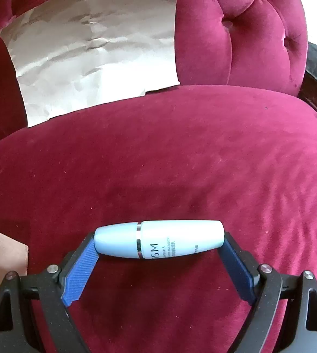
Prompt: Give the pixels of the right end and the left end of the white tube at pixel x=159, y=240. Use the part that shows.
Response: x=224, y=234 and x=94, y=241

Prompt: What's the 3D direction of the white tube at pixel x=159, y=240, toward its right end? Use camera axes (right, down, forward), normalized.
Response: (1.00, -0.07, -0.04)

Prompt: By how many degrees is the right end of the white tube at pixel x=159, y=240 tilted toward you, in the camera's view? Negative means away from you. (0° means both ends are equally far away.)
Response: 4

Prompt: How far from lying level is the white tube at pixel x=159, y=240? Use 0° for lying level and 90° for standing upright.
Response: 1°.

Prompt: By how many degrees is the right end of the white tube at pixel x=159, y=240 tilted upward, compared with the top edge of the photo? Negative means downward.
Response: 3

